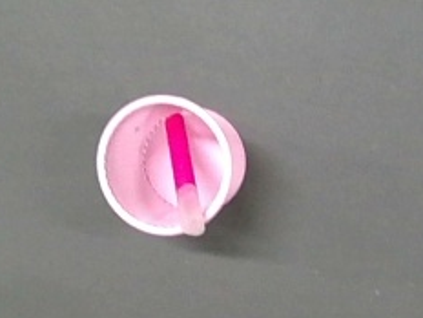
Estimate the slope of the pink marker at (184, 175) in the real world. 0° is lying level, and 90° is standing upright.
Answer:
41°.
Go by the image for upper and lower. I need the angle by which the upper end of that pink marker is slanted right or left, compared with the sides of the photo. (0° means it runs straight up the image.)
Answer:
10° left.
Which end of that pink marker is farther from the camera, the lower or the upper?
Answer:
The upper end.
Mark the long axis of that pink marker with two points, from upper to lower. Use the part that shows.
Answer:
(173, 114) and (194, 236)
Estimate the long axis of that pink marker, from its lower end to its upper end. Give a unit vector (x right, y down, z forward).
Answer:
x=-0.15, y=-0.72, z=0.68
